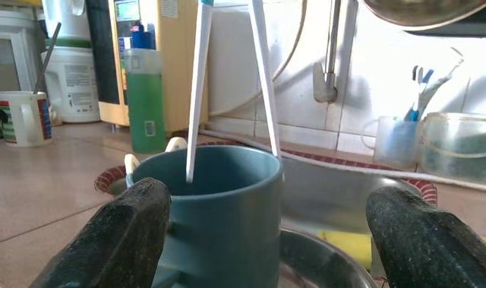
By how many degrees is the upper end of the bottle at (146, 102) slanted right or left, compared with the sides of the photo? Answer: left by 3 degrees
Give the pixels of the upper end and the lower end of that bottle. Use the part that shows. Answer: (143, 48) and (149, 153)
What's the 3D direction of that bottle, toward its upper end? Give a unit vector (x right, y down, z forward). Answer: [0.04, -0.98, -0.21]
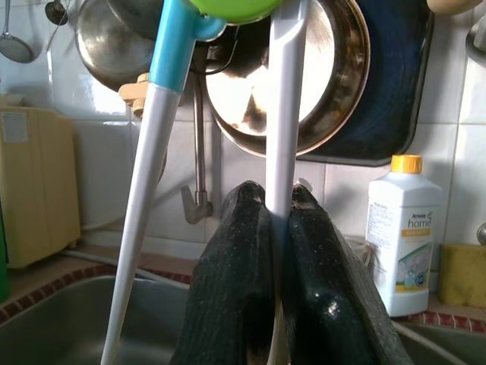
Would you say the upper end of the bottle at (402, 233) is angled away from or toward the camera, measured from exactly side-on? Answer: toward the camera
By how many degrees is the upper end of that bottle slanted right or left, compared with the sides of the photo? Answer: right by 2 degrees
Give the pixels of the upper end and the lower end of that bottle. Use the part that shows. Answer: (404, 154) and (399, 318)
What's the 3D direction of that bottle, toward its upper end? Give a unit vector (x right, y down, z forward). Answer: [0.00, -1.00, -0.07]
